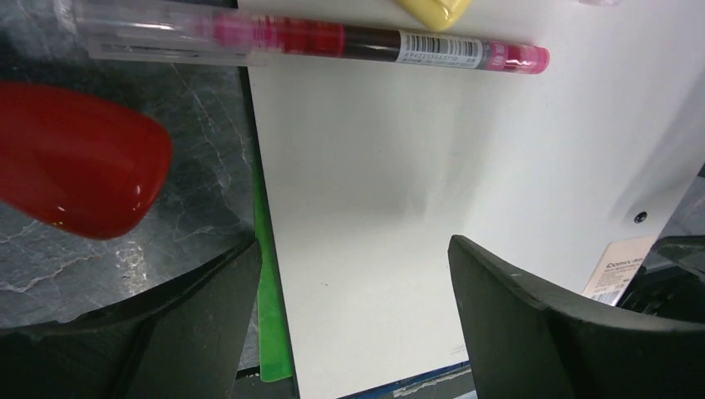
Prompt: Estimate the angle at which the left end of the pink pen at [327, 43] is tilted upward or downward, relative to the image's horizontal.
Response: 4° upward.

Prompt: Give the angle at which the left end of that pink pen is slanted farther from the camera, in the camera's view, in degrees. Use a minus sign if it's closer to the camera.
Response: -18

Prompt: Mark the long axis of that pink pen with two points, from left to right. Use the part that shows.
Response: [77, 27] and [549, 58]

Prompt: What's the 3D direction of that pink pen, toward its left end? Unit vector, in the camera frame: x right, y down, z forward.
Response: [-0.96, 0.07, -0.28]

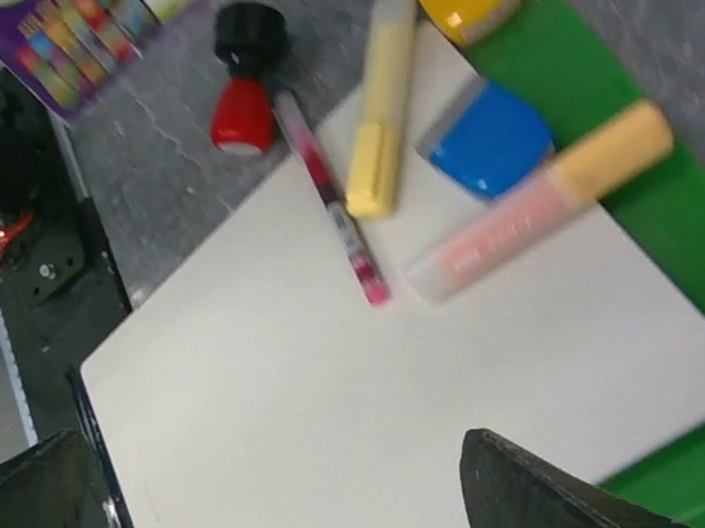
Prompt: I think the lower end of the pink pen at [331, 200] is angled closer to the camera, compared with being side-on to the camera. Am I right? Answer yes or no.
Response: Yes.

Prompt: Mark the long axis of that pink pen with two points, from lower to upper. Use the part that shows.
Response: [382, 302] and [277, 91]

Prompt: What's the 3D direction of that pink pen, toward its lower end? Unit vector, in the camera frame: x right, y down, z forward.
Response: [0.39, 0.78, -0.49]

